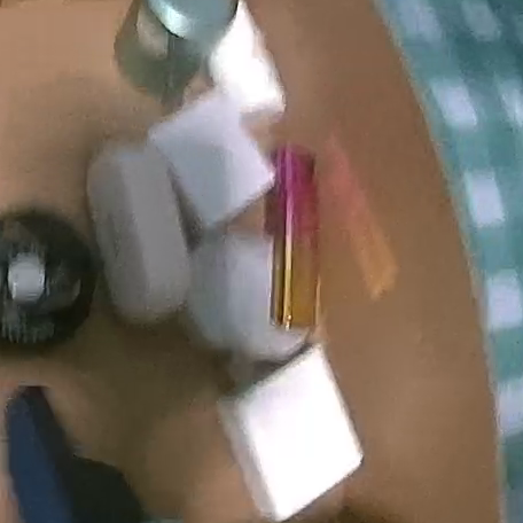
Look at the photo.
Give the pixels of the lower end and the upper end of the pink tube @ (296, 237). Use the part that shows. (295, 329) and (292, 144)
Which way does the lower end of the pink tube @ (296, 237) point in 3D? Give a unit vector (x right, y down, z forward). [0.00, 0.98, -0.21]
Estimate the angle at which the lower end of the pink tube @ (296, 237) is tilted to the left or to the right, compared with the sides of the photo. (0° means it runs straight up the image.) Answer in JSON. {"direction": "right", "degrees": 1}
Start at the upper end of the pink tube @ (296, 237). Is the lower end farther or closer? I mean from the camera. closer
